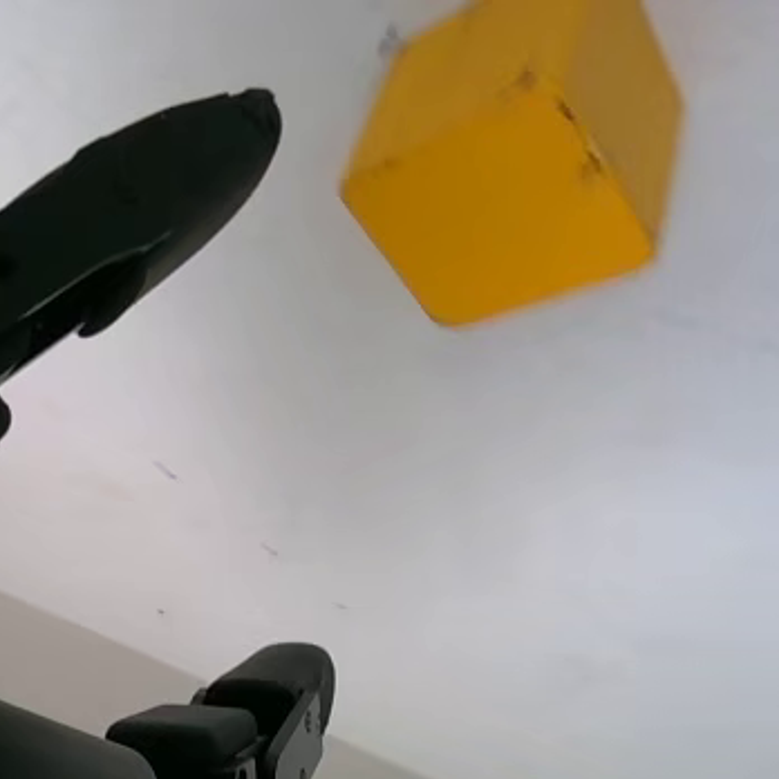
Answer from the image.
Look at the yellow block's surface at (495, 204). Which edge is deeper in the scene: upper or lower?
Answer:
The lower edge.
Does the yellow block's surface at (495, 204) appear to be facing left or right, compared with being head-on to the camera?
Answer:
Left.
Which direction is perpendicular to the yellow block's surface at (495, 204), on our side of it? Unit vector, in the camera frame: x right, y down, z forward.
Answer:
x=-0.25, y=0.73, z=-0.63
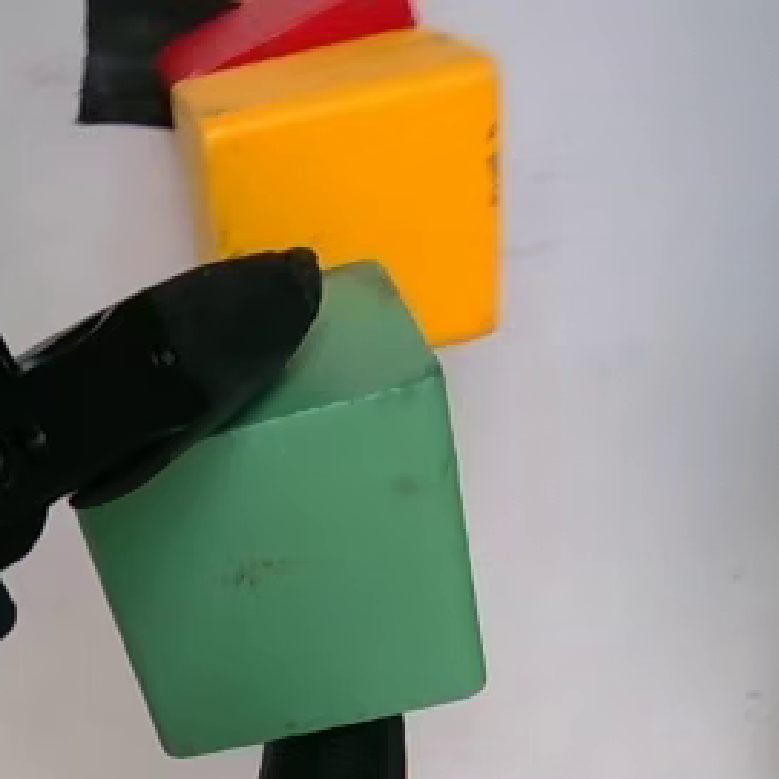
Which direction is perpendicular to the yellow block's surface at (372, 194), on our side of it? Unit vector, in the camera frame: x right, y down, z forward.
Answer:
x=0.24, y=0.37, z=-0.90
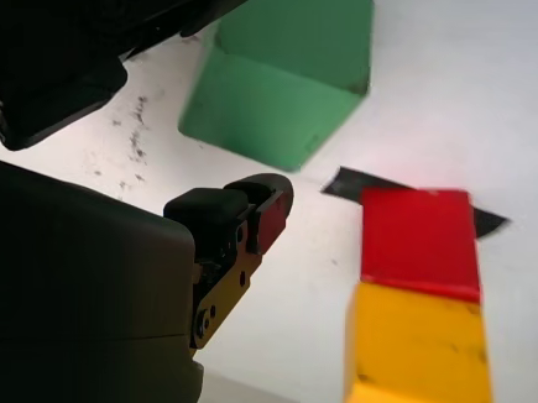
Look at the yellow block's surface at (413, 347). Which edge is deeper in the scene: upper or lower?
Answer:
The upper edge.
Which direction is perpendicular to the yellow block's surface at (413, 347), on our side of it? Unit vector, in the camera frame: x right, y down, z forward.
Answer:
x=-0.01, y=-0.51, z=-0.86
